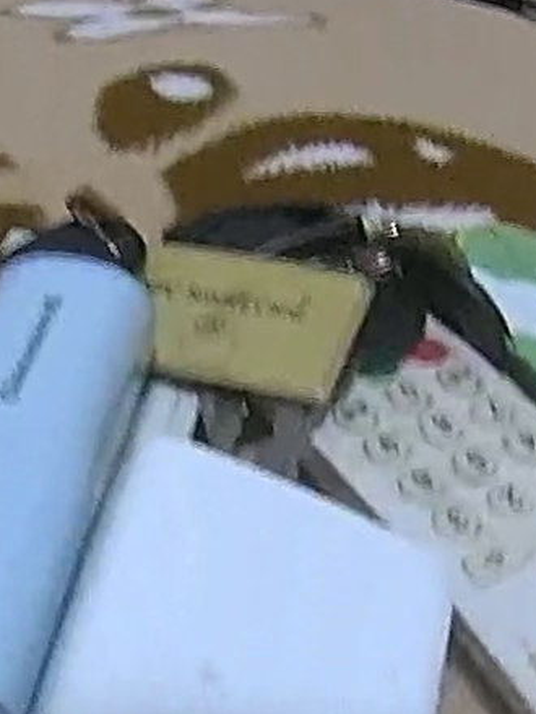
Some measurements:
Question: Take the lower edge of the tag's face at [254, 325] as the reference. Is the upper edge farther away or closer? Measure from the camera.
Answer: farther away

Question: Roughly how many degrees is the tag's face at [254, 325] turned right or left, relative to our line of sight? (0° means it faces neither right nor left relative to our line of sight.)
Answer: left by 9 degrees

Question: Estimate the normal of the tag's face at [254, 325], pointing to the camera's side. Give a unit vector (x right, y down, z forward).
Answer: (-0.11, -0.60, -0.79)

